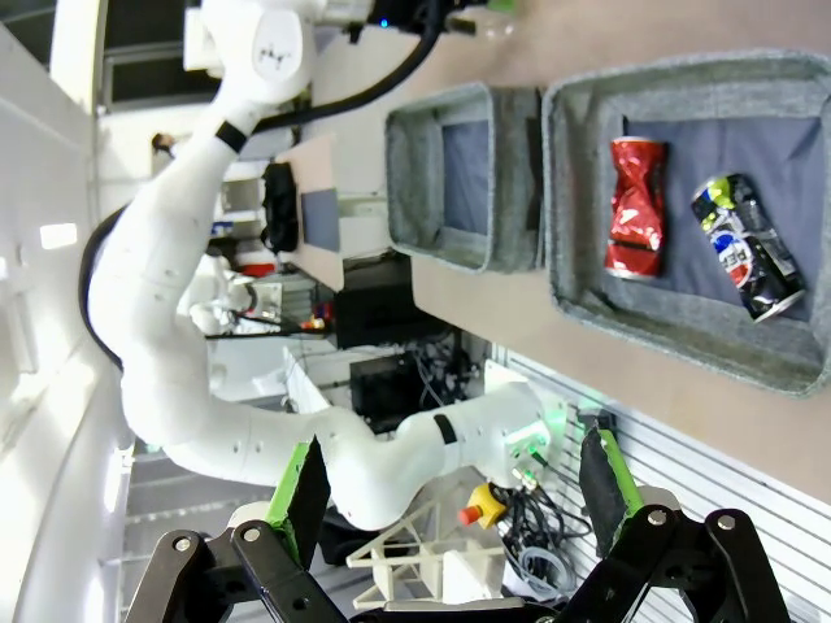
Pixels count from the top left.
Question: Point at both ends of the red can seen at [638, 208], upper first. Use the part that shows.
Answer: [641, 138] and [633, 278]

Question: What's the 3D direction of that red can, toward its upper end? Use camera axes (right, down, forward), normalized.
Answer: (-0.01, -0.96, -0.29)

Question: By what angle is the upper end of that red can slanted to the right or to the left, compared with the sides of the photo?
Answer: to the right by 3°

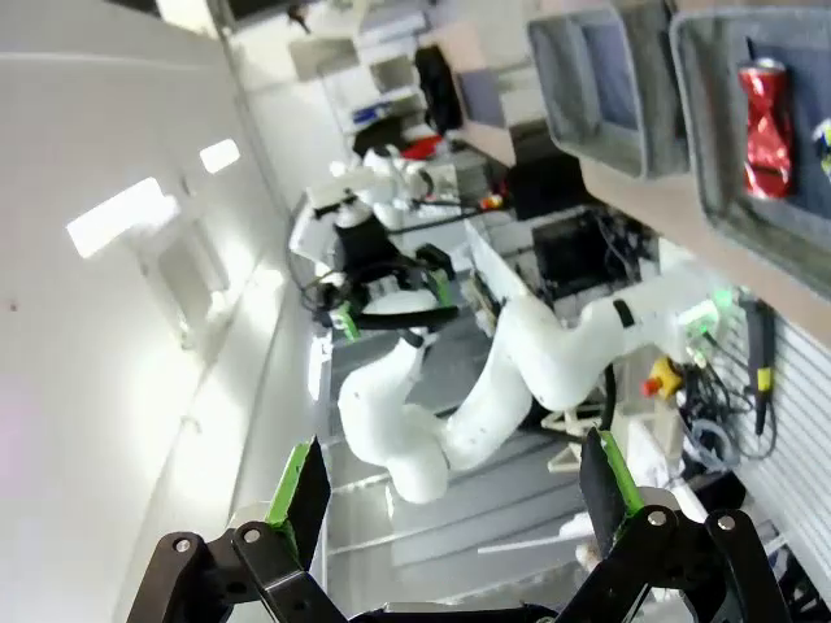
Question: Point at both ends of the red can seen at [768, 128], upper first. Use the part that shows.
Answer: [763, 58] and [768, 199]

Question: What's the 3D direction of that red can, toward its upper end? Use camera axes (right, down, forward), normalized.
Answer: (-0.27, -0.81, -0.52)

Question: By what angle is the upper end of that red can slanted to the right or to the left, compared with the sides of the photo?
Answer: to the left by 2°

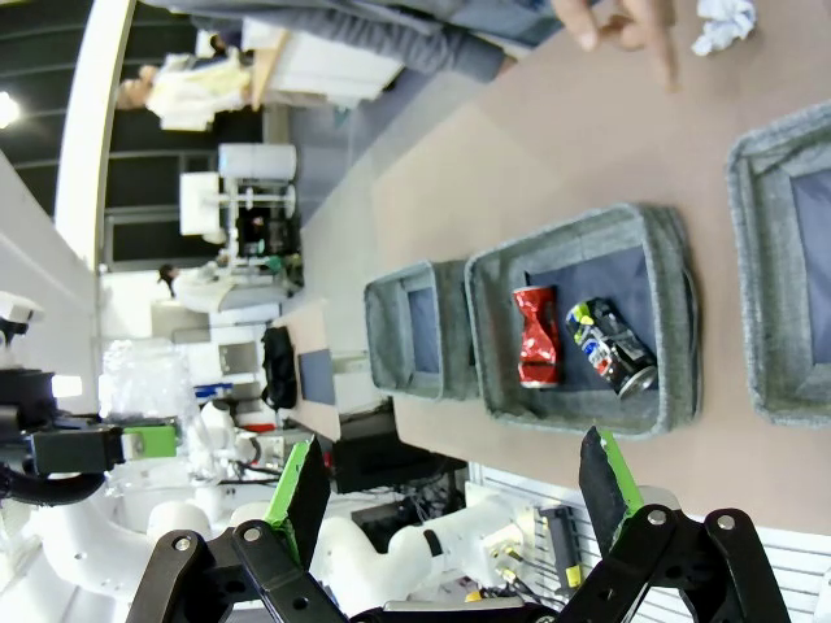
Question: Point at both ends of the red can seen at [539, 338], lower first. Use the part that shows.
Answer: [538, 388] and [540, 287]

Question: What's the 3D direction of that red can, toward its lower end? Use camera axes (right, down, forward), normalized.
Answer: (-0.02, 1.00, -0.03)

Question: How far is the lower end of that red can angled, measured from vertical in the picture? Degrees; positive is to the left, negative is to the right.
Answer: 1

